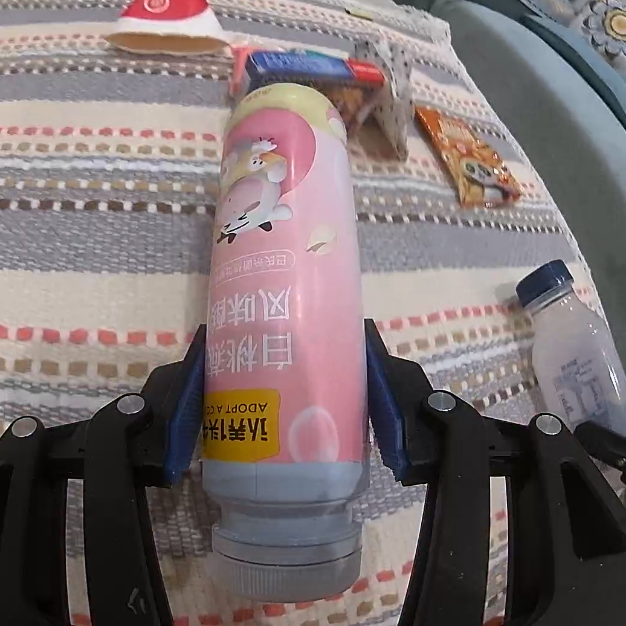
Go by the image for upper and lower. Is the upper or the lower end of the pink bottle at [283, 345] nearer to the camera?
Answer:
lower
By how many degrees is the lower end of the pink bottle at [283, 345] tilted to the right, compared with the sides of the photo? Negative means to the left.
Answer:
0
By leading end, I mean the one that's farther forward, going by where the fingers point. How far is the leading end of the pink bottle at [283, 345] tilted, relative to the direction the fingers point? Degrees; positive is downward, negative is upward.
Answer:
-45
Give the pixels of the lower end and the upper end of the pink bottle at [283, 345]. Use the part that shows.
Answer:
[282, 601] and [285, 83]
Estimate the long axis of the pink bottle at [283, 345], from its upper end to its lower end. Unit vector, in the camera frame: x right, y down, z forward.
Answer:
x=0.03, y=0.95, z=-0.31
